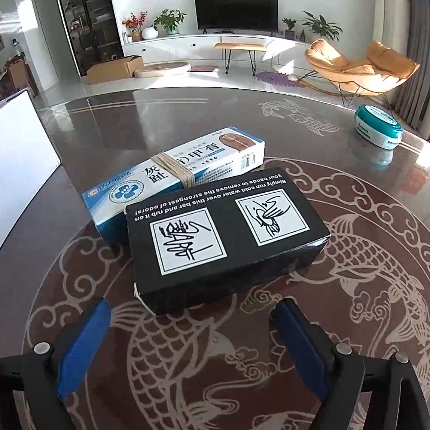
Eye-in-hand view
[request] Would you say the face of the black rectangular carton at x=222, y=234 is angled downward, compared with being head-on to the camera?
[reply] no
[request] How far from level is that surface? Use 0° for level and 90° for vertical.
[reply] 1°
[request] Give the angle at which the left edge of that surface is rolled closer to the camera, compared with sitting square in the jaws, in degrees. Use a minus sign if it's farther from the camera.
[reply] -5
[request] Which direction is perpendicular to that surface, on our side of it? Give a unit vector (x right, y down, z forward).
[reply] x=0.01, y=-0.63, z=-0.77
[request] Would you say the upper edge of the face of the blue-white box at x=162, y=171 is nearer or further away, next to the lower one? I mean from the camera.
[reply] further away
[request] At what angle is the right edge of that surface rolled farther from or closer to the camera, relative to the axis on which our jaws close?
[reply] closer to the camera by 7°
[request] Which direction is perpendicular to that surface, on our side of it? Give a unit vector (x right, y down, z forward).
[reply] x=-0.04, y=-0.70, z=-0.71
